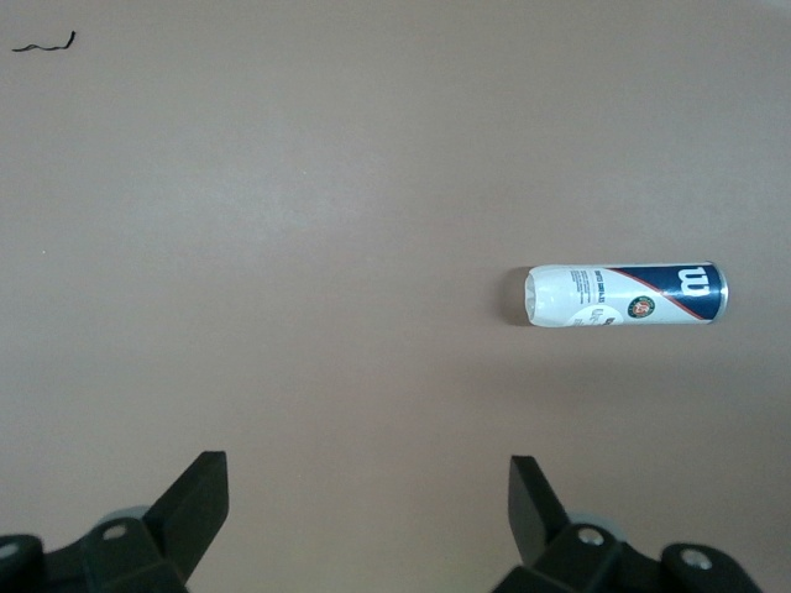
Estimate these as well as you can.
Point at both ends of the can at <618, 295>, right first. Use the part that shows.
<727, 294> and <524, 297>
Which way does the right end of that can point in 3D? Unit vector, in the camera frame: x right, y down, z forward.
[1.00, -0.02, -0.07]
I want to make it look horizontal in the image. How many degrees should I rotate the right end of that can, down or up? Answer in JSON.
{"turn": "down", "degrees": 1}
